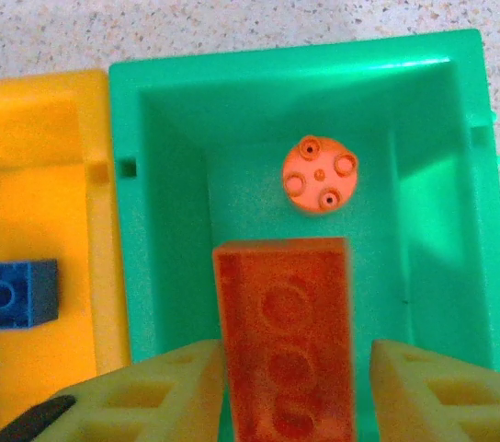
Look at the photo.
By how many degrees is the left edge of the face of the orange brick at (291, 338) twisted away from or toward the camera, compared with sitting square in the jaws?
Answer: 1 degree away from the camera
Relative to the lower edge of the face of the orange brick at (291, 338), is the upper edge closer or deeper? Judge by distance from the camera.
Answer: closer
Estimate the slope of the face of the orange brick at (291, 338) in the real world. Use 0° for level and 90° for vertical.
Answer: 12 degrees
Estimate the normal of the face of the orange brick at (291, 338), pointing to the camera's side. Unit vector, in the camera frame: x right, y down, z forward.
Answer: (-0.14, 0.15, -0.98)
